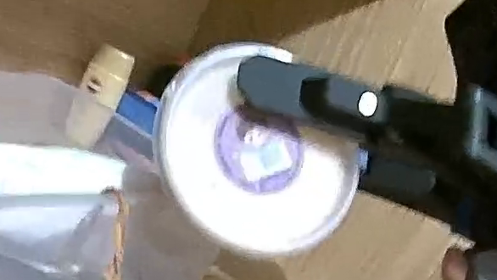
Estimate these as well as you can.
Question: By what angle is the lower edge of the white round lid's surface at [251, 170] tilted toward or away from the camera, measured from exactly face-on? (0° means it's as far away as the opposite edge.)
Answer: 2 degrees toward the camera

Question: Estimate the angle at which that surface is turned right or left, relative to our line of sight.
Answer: 11 degrees right

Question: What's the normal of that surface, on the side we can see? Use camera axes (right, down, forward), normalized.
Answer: x=0.19, y=-0.09, z=-0.98

